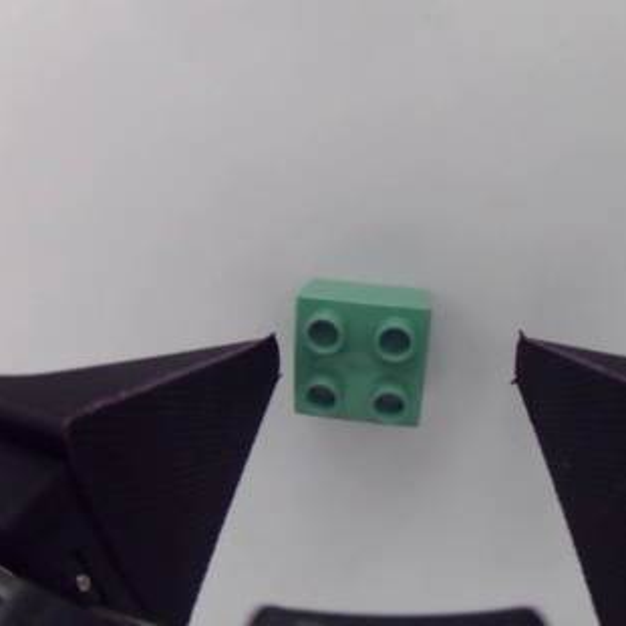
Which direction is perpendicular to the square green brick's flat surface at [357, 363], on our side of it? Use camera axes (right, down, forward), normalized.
[-0.18, 0.28, -0.94]
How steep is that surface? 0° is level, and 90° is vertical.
2 deg
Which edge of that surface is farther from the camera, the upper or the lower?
The lower edge
